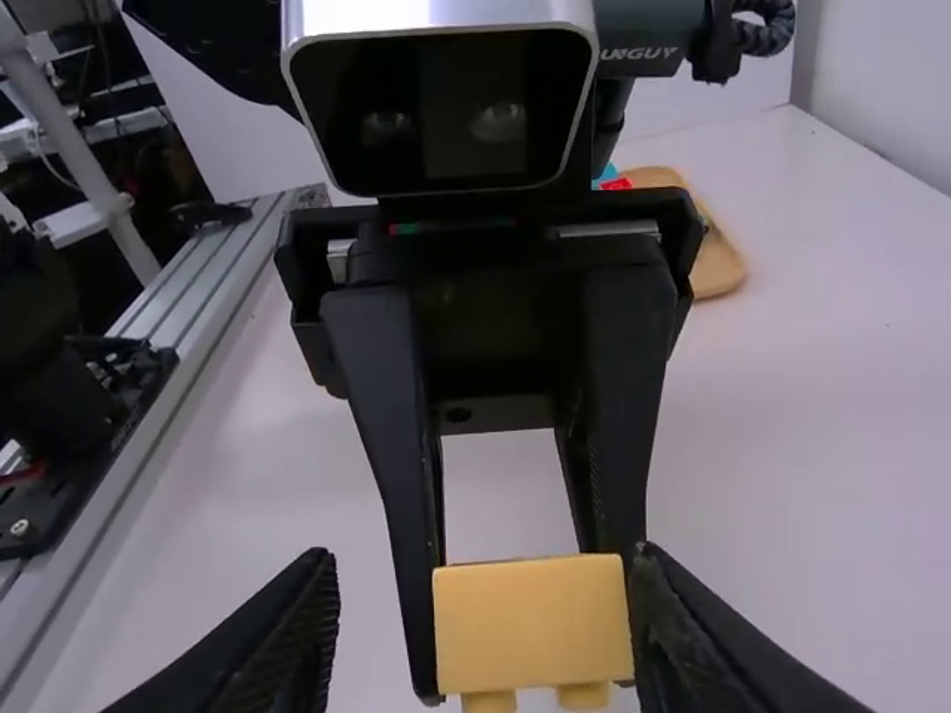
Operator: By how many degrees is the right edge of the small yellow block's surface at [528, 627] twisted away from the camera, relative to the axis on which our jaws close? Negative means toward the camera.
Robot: 0
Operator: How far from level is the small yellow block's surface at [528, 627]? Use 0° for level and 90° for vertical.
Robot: 39°.
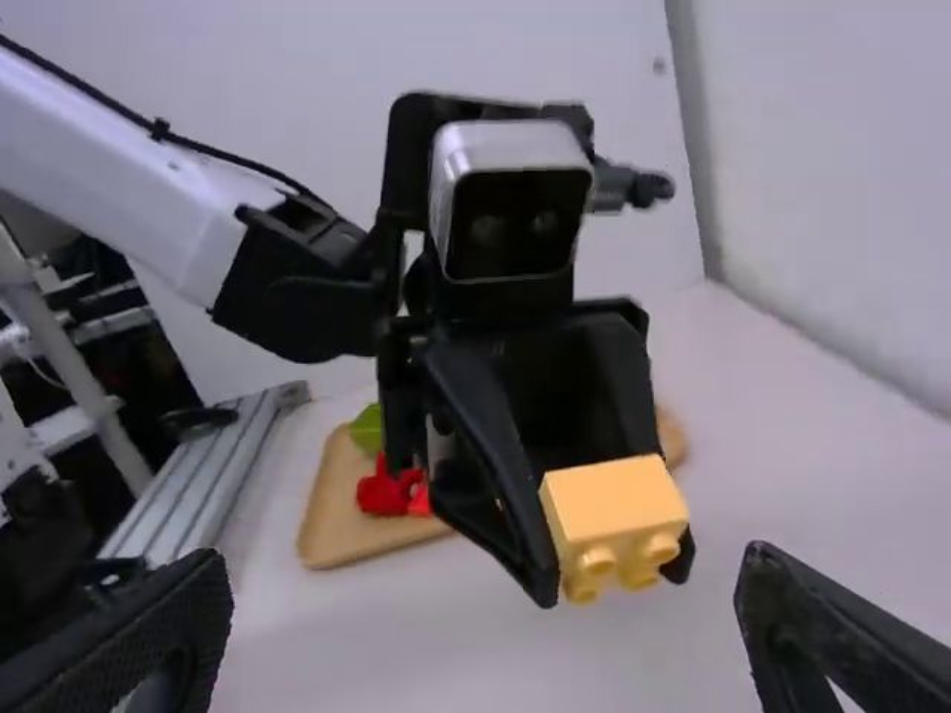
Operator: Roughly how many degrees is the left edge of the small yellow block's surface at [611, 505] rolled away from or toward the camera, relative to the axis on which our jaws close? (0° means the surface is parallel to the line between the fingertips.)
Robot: Toward by 5°.
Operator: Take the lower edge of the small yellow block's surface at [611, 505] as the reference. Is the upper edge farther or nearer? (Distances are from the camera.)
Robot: Farther.
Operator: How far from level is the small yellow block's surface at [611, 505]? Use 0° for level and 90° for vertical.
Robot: 31°.
